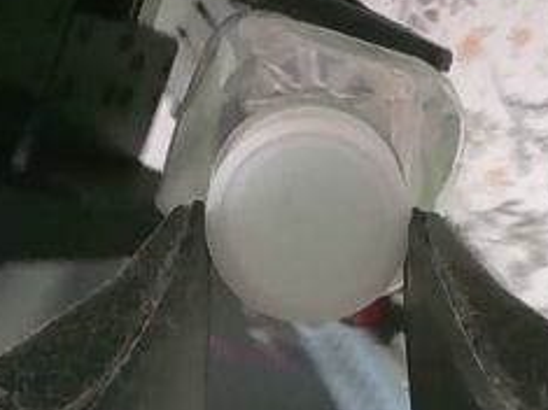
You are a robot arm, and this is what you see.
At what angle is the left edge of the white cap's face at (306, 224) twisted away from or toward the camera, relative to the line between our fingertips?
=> 2 deg toward
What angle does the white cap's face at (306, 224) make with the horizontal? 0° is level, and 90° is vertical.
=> 52 deg
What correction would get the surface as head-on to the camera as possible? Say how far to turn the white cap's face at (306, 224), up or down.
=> turn it 7 deg up
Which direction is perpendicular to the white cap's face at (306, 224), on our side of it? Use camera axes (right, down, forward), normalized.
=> x=-0.02, y=0.09, z=-1.00
